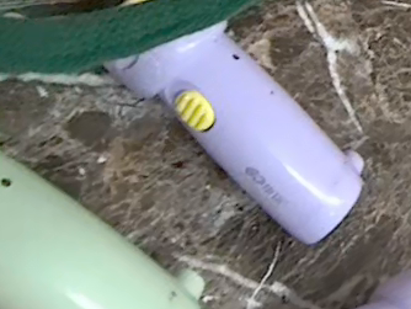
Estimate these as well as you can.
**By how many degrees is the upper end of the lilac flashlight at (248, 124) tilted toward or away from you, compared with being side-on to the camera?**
6° toward

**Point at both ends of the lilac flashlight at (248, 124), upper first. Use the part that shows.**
(151, 25) and (341, 220)

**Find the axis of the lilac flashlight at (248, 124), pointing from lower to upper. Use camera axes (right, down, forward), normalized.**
(-0.71, -0.70, -0.09)

